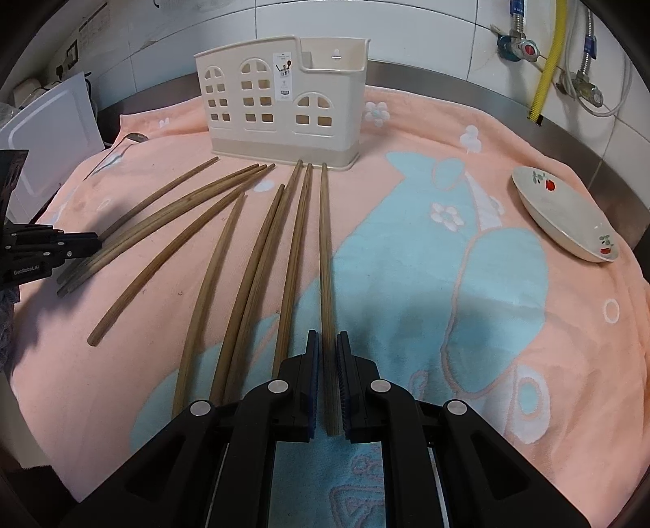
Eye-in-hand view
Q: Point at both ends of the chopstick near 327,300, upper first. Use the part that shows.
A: 322,163 and 331,435
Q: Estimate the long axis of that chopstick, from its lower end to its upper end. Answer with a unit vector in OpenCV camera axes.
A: x=-0.02, y=-0.75, z=0.66
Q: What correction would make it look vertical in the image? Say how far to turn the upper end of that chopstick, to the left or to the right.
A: Turn it to the right by 2 degrees
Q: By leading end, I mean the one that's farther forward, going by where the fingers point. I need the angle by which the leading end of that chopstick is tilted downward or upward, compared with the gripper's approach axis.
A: Upward by 37 degrees
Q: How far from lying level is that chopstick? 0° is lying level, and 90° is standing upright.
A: 1 degree
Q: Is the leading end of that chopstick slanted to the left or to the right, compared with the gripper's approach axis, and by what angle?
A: To the left by 2 degrees
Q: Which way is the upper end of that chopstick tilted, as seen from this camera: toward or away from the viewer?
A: Away from the viewer
